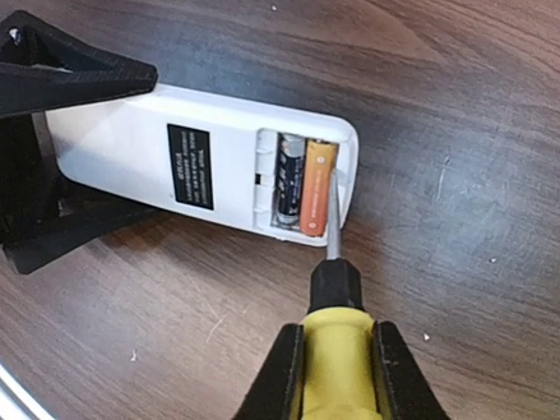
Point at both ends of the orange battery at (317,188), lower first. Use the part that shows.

(311,235) and (322,141)

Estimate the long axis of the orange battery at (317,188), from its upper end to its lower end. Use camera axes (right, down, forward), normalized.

(-0.05, 0.79, 0.60)

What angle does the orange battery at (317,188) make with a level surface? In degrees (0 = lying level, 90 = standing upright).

37°

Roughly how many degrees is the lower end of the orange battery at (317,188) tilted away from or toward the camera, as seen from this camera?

Away by 34°

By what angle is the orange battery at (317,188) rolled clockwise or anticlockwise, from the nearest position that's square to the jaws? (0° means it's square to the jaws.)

Clockwise by 8°

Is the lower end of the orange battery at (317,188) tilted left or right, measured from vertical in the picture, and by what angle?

Left by 7°

